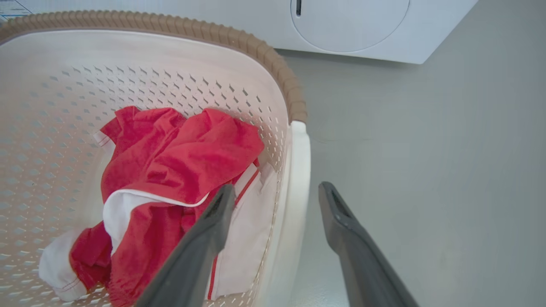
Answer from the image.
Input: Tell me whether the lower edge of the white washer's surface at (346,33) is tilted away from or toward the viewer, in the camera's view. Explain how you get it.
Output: Normal (right, down, forward): [-0.18, 0.97, -0.17]
Result: away from the viewer
